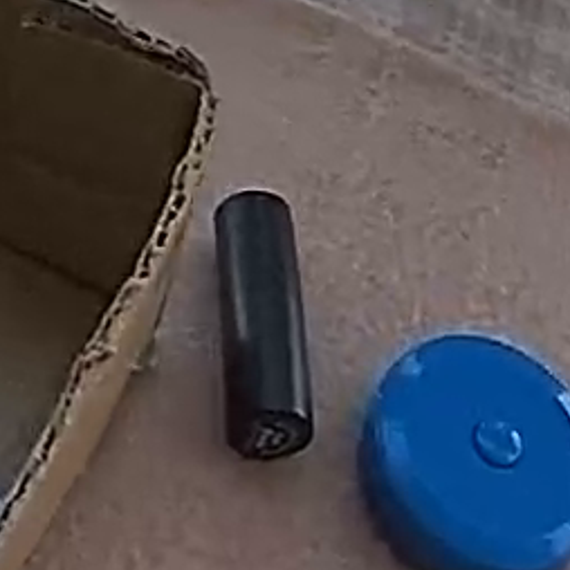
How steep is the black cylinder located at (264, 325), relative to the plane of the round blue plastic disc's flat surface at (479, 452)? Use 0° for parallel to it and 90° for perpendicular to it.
0 degrees
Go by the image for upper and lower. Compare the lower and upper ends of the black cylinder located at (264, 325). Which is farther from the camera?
the upper end
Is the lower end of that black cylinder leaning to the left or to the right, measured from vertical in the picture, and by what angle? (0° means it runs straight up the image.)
to the right by 5 degrees
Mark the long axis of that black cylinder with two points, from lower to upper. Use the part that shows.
(273, 459) and (250, 191)
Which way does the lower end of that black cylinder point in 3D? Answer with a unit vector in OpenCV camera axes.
[0.08, 0.80, -0.60]
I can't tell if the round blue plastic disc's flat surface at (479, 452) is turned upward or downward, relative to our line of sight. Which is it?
upward
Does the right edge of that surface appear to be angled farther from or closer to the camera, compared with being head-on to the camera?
farther from the camera
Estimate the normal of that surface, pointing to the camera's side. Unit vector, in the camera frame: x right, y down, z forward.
[0.26, -0.60, -0.76]
